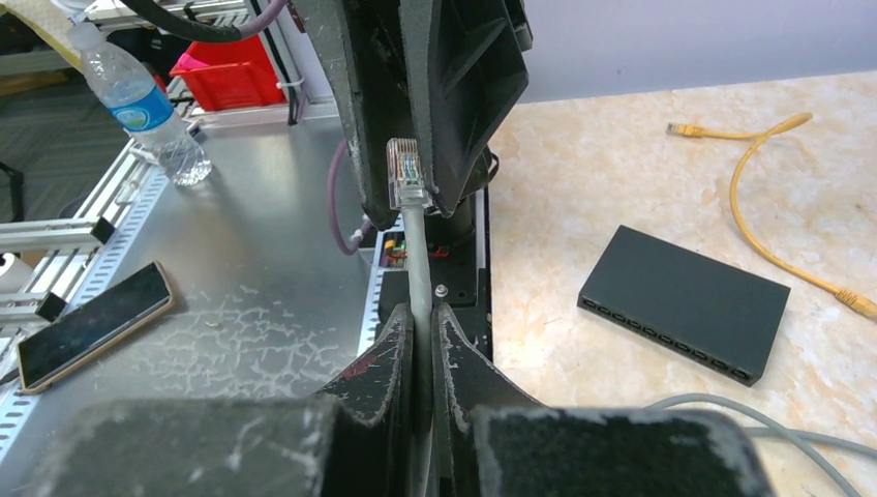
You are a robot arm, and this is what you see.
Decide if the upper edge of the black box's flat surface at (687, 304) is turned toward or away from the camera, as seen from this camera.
away from the camera
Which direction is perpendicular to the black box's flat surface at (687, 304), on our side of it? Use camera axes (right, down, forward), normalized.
[-0.15, -0.60, -0.78]
